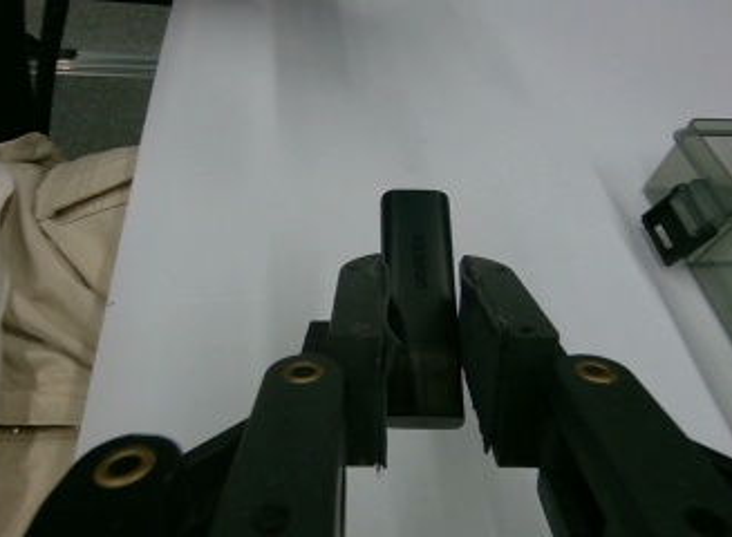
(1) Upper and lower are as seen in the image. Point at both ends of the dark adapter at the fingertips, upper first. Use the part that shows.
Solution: (417, 190) and (427, 428)
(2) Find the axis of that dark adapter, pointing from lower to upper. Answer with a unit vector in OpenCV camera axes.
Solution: [0.02, -0.85, 0.52]
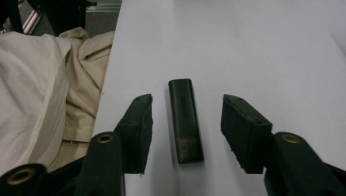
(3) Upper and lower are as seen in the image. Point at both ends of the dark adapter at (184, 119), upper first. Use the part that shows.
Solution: (178, 79) and (190, 162)
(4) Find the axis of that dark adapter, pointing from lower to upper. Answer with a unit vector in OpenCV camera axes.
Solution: [-0.11, -0.88, 0.45]
